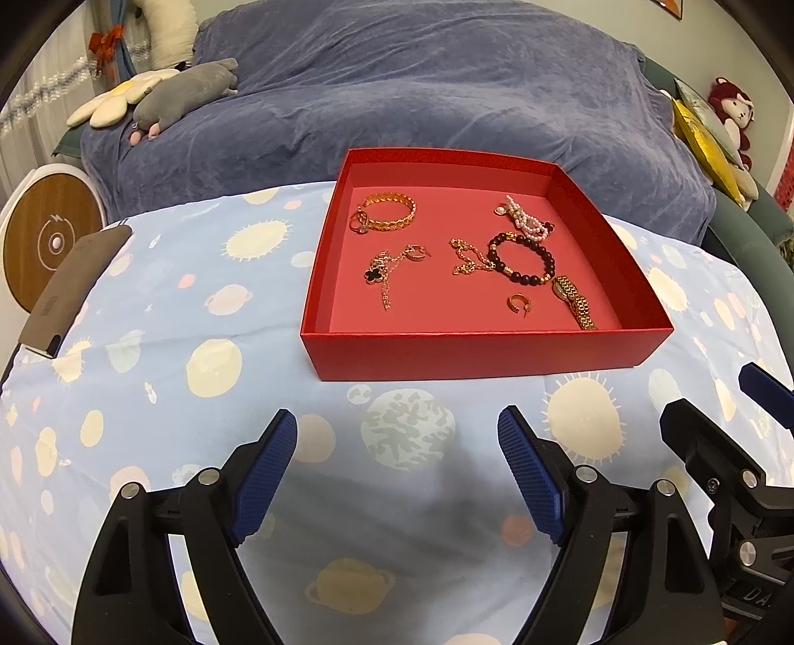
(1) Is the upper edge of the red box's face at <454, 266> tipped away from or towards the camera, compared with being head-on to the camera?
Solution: away
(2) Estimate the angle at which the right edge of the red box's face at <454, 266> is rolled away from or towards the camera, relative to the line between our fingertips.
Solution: 0°
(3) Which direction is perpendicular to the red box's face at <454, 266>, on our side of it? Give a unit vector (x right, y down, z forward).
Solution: [0.00, -0.59, -0.81]
